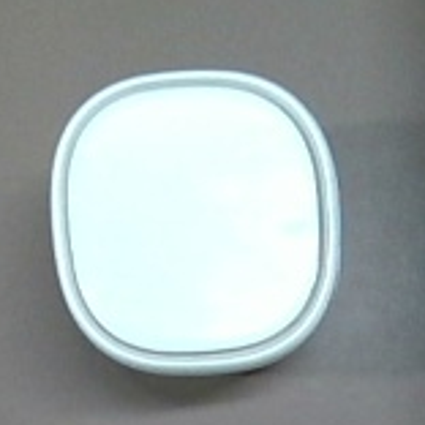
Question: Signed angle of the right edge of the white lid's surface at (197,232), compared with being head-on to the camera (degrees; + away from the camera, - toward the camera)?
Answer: -3

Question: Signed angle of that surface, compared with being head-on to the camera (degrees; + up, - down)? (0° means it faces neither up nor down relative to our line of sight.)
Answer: 10

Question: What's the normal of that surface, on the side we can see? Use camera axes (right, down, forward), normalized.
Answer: x=-0.03, y=-0.19, z=-0.98

